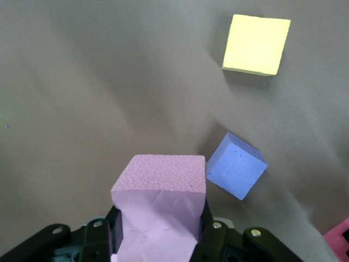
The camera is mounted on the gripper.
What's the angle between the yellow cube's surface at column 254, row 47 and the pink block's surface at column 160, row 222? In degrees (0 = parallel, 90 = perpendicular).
7°

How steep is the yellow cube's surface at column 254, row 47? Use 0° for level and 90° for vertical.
0°

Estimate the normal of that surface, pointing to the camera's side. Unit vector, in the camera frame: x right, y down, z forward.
[-0.21, 0.22, -0.95]

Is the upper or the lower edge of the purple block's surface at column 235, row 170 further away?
lower

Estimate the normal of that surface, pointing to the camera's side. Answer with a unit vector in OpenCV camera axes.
[-0.20, 0.20, -0.96]

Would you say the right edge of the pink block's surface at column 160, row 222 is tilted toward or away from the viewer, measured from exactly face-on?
toward

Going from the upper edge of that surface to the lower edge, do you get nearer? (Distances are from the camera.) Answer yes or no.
no

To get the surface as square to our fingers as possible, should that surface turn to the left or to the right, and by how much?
turn it right by 4°

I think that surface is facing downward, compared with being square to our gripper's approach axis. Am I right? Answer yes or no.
yes

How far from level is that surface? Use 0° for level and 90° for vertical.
7°

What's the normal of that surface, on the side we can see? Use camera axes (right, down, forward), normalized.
[-0.08, 0.22, -0.97]

